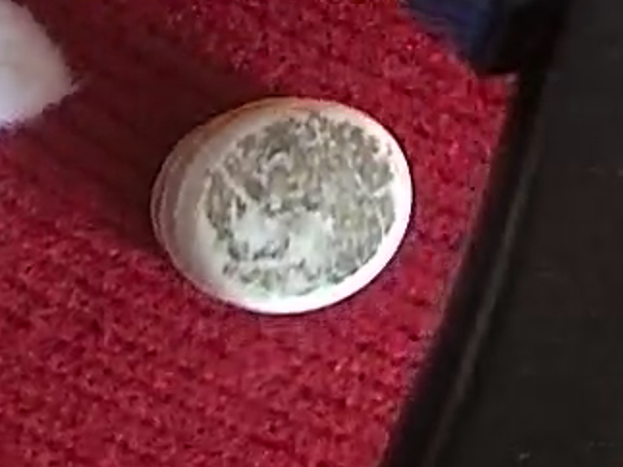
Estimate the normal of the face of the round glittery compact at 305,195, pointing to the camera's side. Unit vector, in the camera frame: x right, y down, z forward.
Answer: [0.25, 0.06, -0.97]
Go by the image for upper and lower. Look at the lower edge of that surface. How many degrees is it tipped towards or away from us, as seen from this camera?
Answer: 2 degrees away from us
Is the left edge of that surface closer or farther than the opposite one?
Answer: closer
